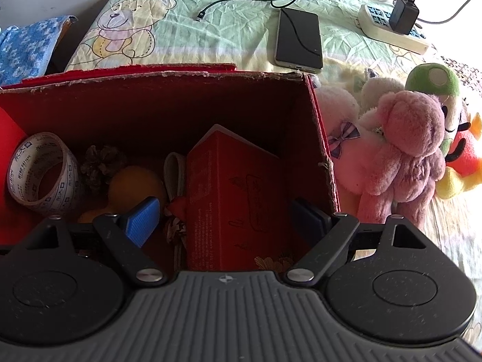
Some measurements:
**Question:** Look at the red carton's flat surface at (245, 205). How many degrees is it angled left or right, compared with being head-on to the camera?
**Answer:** 45° right.

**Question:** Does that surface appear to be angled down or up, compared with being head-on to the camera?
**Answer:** Up.

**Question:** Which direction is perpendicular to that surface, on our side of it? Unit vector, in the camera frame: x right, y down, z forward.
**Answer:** x=0.66, y=-0.37, z=-0.65

